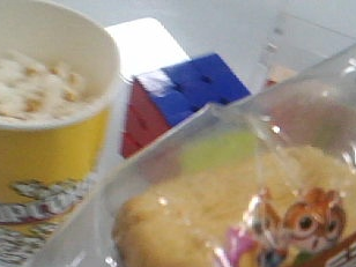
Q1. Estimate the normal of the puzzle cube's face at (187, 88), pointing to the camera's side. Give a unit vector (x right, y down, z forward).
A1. [0.15, -0.71, -0.68]

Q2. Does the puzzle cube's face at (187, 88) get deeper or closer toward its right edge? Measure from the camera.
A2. Deeper

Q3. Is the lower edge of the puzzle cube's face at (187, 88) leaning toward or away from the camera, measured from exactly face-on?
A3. Toward the camera

